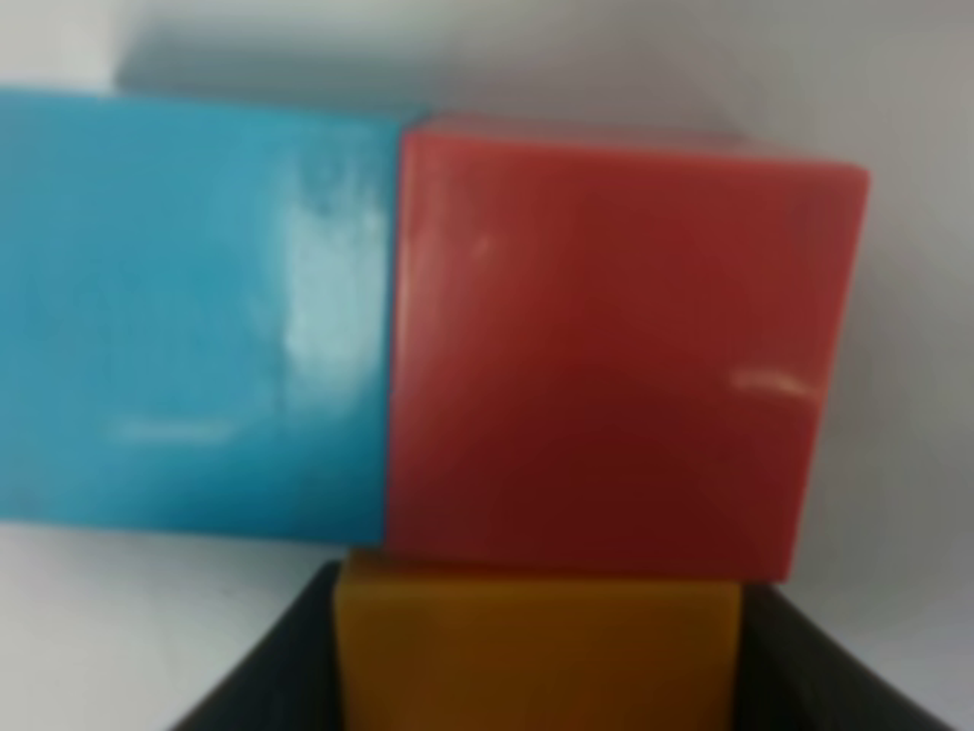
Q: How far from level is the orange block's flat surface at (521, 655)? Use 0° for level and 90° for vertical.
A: 2°
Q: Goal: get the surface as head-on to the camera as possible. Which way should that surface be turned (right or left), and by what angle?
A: turn it left by 3°
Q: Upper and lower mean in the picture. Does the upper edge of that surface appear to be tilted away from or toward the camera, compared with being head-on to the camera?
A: toward the camera
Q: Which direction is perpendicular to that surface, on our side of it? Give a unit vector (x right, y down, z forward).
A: [0.01, 0.30, -0.96]
